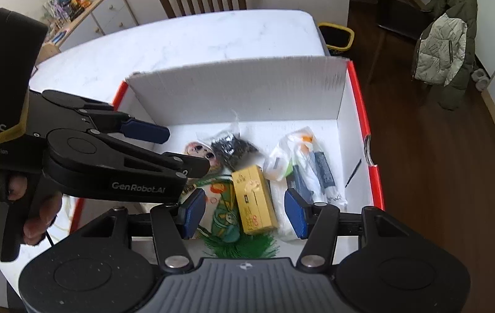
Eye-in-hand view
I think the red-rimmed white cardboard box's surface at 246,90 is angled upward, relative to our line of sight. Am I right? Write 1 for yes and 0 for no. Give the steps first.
Normal (right, down, forward): (-0.08, 0.87, -0.49)
Result: 0
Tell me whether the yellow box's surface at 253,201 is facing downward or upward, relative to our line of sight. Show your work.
Normal (right, down, forward): (-0.24, -0.43, -0.87)
Result: up
